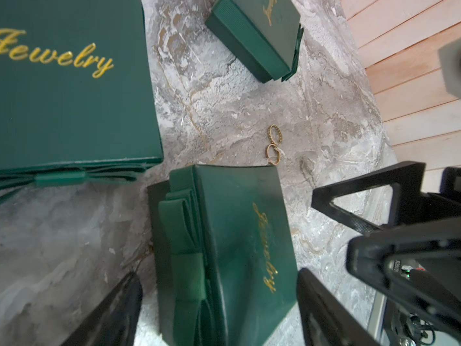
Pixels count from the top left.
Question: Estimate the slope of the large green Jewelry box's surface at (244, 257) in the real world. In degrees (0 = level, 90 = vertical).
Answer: 11 deg

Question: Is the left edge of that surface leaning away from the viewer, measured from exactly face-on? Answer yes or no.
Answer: no

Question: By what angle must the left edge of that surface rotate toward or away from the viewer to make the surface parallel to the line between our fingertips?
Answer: turn it 49 deg away from the viewer

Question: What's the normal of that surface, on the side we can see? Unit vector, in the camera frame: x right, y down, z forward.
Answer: [0.78, -0.20, -0.59]

